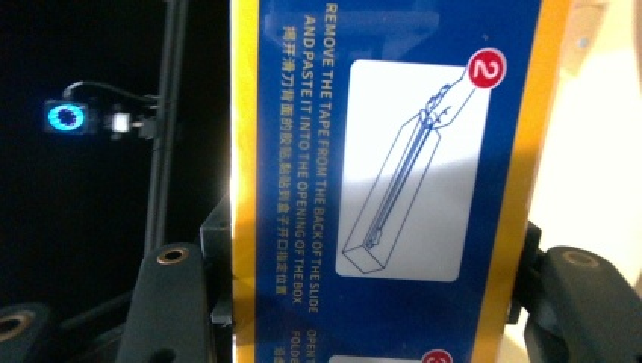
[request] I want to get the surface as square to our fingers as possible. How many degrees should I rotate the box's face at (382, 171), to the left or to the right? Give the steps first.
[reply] Normal (right, down, forward): (-0.01, 0.23, -0.97)
Fingers: (-0.01, -0.30, 0.96)
Result: turn it 1 deg right
